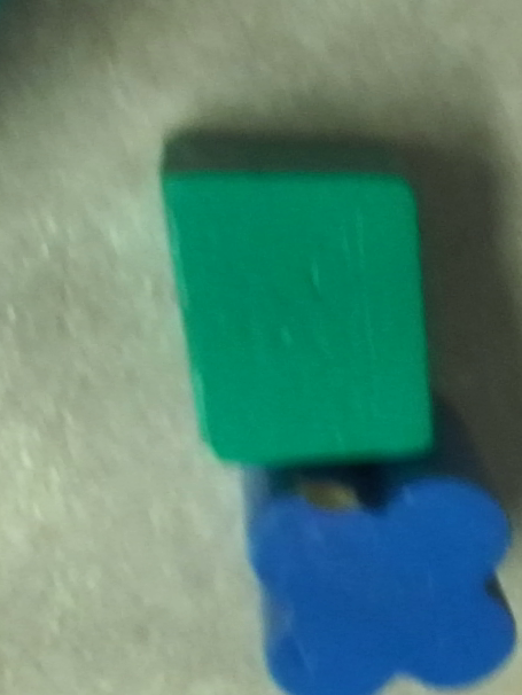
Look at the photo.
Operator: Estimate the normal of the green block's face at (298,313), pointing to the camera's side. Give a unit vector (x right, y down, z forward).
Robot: [-0.01, 0.26, -0.96]
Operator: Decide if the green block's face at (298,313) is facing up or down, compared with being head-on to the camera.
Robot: down
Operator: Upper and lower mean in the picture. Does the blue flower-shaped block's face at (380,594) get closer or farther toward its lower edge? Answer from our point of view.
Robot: farther
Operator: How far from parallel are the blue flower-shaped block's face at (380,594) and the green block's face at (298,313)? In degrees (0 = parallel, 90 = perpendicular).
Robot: 1 degree
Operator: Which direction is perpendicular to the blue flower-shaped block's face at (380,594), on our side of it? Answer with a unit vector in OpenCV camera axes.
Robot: [0.01, 0.27, -0.96]
